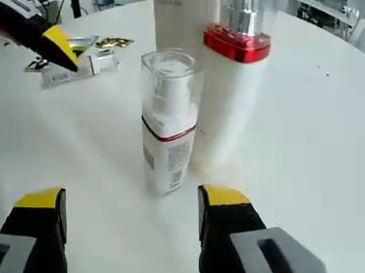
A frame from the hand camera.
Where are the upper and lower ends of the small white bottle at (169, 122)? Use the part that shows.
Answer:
(170, 49) and (165, 194)
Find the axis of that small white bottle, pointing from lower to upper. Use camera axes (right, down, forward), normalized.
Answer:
[0.07, -0.74, -0.67]
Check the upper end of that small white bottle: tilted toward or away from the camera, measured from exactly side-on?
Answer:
Toward the camera
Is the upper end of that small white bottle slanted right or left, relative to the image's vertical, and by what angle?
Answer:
2° right
